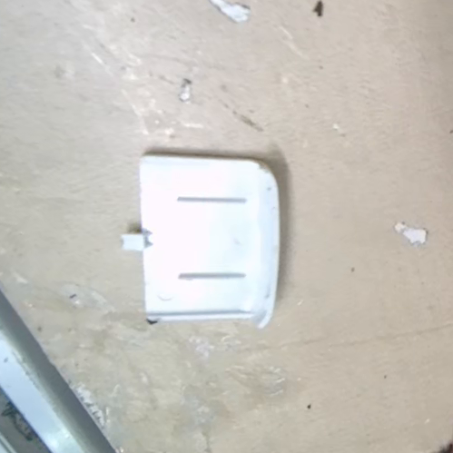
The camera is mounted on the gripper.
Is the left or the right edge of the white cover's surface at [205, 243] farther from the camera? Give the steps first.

Normal (right, down, forward): x=-0.15, y=0.49, z=-0.86
Result: left

